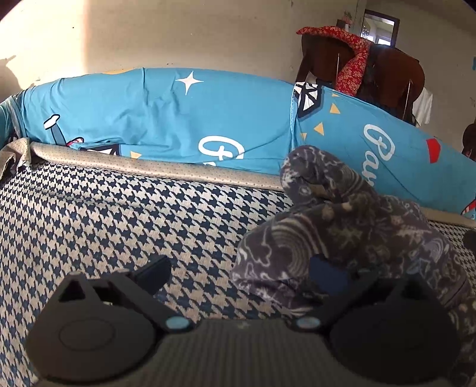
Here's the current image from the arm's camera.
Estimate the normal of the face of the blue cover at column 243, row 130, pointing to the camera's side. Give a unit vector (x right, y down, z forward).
(-0.03, 0.30, -0.95)
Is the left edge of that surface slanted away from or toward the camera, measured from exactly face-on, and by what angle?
1 degree away
